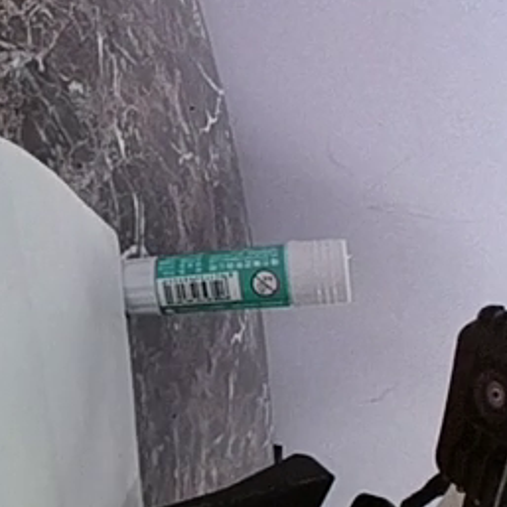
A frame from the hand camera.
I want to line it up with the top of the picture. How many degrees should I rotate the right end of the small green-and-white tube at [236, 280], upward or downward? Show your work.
Ends: right [348, 271]; left [125, 290]
Result: turn it down by 5 degrees
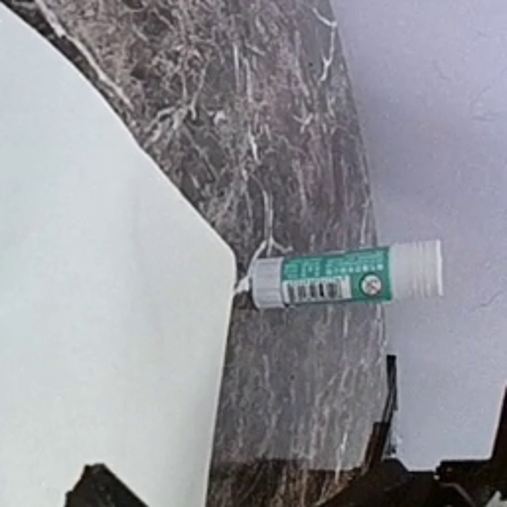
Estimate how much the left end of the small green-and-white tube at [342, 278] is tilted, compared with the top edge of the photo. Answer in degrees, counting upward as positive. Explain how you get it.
Ends: left [243, 286]; right [442, 266]
Result: -6
